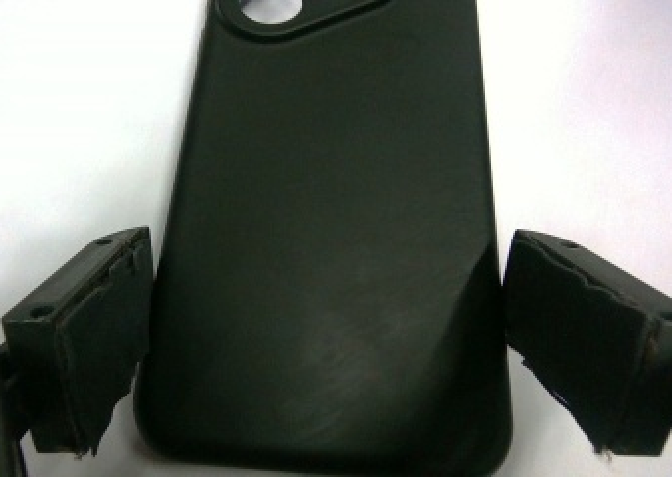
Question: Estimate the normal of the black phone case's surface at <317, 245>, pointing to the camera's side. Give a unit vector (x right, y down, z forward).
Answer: x=0.12, y=-0.28, z=-0.95

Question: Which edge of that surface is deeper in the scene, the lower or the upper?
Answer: upper

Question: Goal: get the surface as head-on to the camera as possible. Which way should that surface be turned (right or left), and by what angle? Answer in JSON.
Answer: {"turn": "left", "degrees": 4}

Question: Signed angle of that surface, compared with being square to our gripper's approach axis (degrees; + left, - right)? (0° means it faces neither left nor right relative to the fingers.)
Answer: -1

